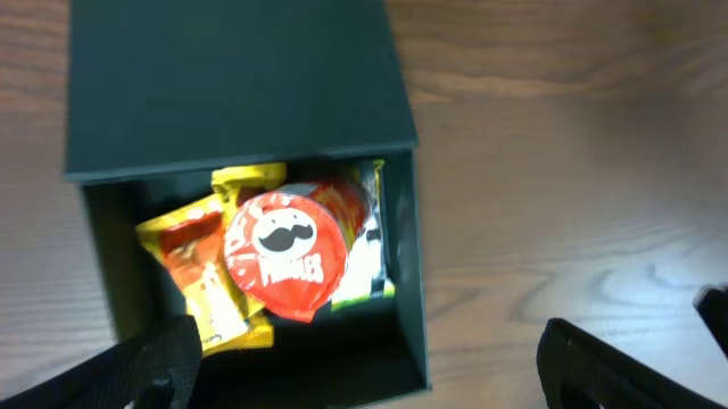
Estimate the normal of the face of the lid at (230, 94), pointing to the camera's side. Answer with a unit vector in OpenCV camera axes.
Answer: x=0.16, y=-0.29, z=-0.94
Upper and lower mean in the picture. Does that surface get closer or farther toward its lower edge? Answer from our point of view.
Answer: closer
